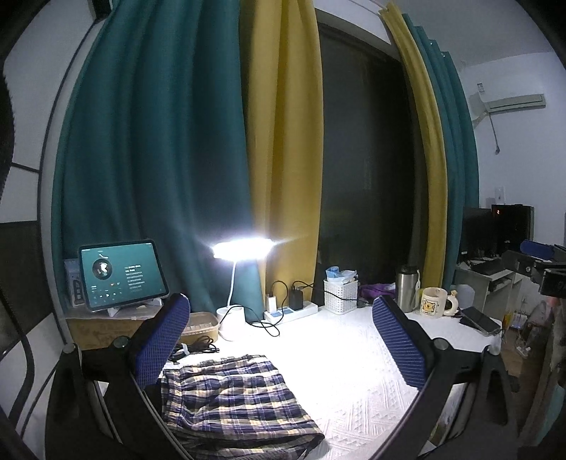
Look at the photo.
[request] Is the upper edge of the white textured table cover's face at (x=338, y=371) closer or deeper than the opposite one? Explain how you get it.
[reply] Normal (right, down, forward): x=-0.03, y=-0.99, z=-0.10
Result: Deeper.
